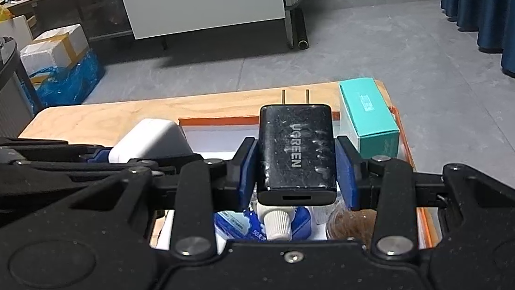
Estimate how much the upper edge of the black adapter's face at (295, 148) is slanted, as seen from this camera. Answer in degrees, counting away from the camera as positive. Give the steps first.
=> Normal (right, down, forward): (-0.09, -0.49, -0.87)
Result: 28
